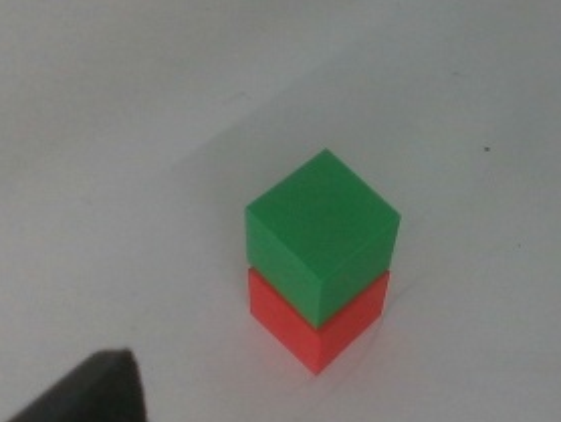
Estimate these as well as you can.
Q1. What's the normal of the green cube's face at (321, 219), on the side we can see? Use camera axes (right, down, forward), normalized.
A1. (0.05, -0.33, -0.94)

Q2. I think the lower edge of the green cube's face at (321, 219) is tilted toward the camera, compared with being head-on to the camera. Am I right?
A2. yes

